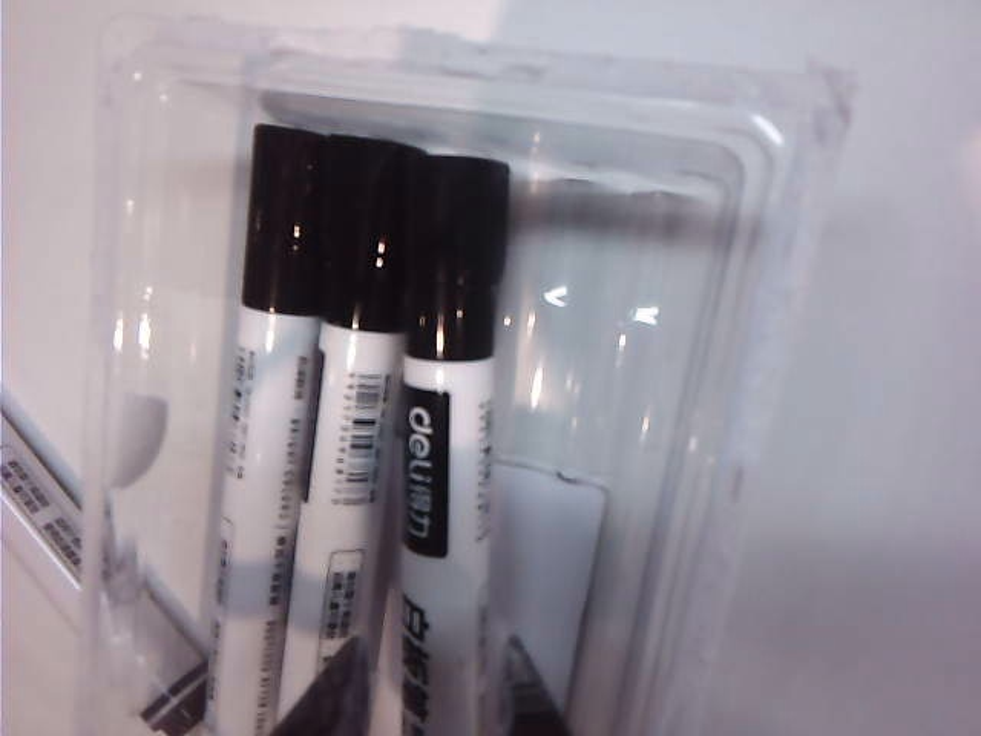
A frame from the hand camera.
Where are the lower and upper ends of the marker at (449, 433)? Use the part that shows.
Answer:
(440, 735) and (456, 157)
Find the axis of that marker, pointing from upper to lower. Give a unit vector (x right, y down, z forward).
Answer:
x=-0.03, y=0.99, z=0.10
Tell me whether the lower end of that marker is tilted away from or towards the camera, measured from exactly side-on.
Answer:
away
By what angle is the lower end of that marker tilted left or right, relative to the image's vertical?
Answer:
1° left
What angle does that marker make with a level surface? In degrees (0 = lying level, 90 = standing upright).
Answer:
4°
